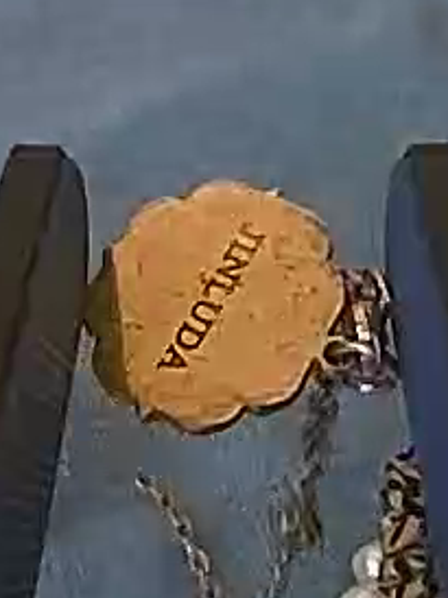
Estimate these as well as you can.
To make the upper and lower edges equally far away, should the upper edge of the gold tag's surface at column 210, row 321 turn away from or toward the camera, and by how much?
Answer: turn it 12° toward the camera
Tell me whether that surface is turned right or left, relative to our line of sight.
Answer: left
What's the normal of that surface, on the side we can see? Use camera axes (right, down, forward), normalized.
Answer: (-0.16, -0.23, -0.96)
